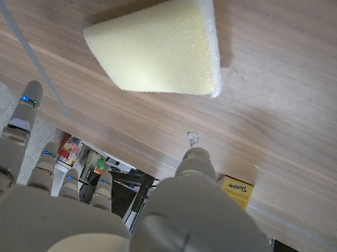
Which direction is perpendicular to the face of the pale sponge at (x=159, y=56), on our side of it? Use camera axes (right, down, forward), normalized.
[-0.35, 0.82, -0.45]
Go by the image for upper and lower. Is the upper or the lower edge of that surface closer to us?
Upper
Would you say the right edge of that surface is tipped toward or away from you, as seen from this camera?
Toward
